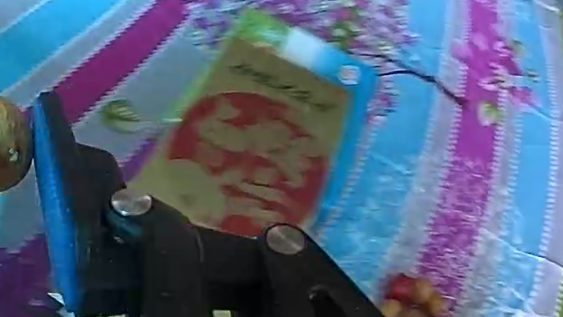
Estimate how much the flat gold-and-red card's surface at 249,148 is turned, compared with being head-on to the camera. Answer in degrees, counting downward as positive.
-36
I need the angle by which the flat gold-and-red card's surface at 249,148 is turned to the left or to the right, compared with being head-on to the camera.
right by 21°
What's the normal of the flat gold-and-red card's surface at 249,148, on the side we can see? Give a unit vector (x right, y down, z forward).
x=0.35, y=-0.54, z=-0.76
